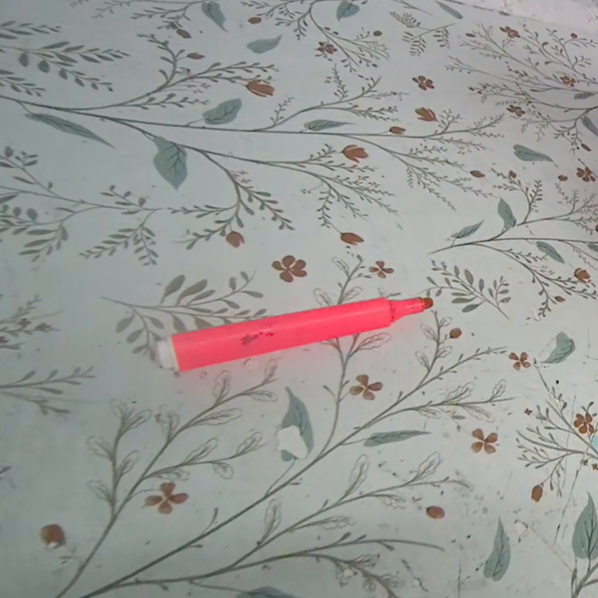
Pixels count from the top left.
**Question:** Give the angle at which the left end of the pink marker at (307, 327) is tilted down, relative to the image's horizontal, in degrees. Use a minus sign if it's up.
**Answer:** 12

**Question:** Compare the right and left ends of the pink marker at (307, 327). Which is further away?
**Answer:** Right

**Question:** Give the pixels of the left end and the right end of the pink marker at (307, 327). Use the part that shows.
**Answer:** (157, 358) and (432, 301)

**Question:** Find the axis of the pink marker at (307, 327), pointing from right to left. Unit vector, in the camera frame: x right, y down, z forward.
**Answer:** x=-0.96, y=0.20, z=-0.19

